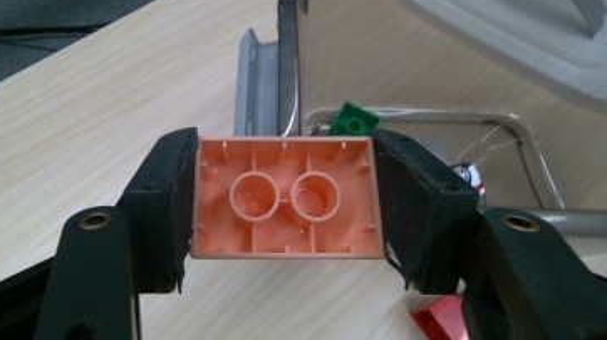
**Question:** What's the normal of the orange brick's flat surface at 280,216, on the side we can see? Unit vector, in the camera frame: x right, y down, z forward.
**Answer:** x=0.09, y=-0.28, z=-0.96

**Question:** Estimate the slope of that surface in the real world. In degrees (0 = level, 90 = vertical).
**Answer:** 9 degrees

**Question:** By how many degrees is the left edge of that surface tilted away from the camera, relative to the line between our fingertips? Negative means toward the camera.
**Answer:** 2

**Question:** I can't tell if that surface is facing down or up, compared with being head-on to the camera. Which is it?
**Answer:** Up

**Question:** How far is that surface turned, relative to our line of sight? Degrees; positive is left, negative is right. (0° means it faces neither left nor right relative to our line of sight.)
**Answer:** -2

